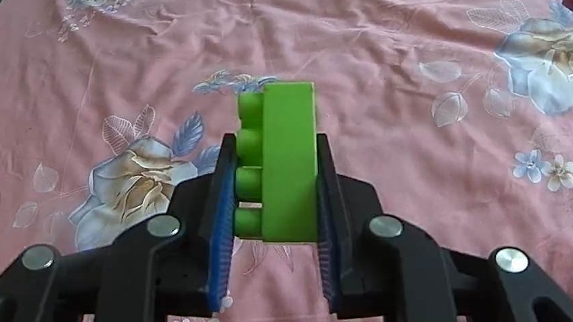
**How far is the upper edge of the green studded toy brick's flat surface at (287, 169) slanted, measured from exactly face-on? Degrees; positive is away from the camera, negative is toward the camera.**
11

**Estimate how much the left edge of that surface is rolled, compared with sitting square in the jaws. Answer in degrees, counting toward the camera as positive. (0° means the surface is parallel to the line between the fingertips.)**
2

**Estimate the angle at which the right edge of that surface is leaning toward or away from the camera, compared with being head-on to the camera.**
4° away from the camera

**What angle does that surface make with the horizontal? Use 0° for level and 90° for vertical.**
29°

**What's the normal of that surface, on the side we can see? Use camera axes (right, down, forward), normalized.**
[0.07, -0.20, -0.98]

